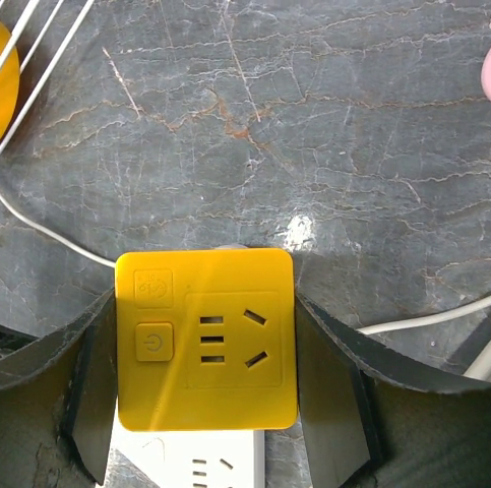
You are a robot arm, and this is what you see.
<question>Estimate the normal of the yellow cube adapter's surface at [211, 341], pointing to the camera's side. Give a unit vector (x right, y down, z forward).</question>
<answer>(0.05, -0.09, -0.99)</answer>
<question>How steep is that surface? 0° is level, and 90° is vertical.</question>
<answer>27°</answer>
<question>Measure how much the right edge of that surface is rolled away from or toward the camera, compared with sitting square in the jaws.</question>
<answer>2° toward the camera</answer>
